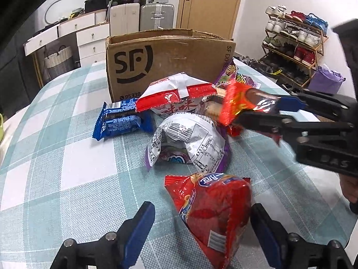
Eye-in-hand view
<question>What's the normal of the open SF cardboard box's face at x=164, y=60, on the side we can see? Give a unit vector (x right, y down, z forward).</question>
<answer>(0.38, 0.61, -0.69)</answer>
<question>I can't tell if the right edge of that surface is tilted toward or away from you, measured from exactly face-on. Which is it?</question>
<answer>Away</answer>
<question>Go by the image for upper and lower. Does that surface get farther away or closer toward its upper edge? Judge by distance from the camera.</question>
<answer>Closer</answer>
